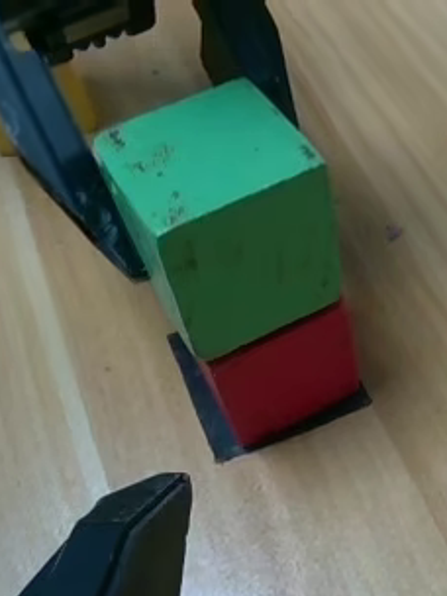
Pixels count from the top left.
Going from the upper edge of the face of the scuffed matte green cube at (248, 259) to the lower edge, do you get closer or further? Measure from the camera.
Further
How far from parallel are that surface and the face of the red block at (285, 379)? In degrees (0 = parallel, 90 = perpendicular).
0 deg
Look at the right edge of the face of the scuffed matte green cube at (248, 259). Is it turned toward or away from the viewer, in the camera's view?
Away from the viewer
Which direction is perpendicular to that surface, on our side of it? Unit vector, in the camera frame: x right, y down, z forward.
x=0.36, y=0.60, z=-0.71
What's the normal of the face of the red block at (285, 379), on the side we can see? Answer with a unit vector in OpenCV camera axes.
x=0.36, y=0.61, z=-0.71
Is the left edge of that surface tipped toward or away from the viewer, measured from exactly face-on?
Toward the viewer
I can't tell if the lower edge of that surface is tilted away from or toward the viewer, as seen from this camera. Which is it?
Away from the viewer
